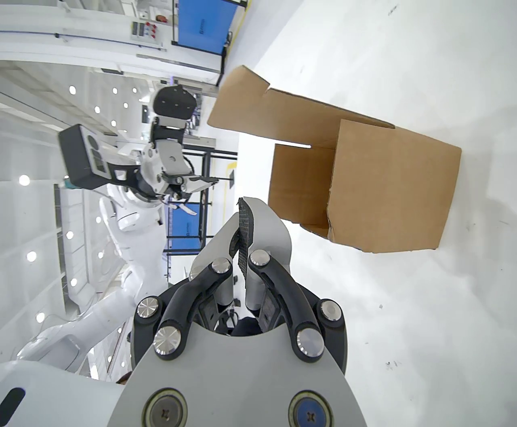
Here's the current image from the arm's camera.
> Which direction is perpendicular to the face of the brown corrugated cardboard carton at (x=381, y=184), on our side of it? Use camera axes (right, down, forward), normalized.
(0.23, 0.21, -0.95)
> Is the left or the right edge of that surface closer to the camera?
the left edge
